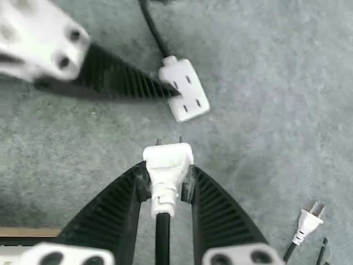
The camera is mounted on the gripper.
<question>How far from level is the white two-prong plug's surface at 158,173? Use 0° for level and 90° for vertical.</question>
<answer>48 degrees</answer>
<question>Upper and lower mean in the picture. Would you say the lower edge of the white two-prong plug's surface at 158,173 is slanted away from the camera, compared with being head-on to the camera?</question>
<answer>no</answer>
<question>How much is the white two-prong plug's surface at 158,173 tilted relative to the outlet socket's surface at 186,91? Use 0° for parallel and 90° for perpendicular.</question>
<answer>42 degrees</answer>
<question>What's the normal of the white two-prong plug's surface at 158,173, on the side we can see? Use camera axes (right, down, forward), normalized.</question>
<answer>(-0.03, -0.62, -0.78)</answer>
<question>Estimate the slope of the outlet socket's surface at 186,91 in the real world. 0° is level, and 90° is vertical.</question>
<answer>8 degrees</answer>
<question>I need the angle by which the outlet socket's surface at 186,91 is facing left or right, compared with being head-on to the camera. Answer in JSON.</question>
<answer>{"direction": "right", "degrees": 9}</answer>
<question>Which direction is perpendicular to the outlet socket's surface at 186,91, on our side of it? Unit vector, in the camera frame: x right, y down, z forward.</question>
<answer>(0.12, 0.04, -0.99)</answer>
